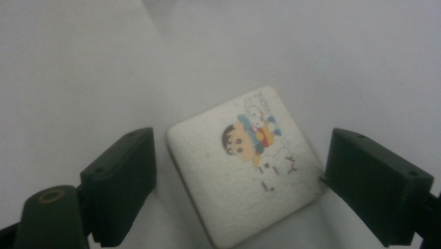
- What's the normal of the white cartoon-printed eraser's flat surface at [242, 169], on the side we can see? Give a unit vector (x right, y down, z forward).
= [0.05, -0.24, -0.97]
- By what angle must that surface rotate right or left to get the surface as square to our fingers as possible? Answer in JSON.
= {"turn": "left", "degrees": 2}
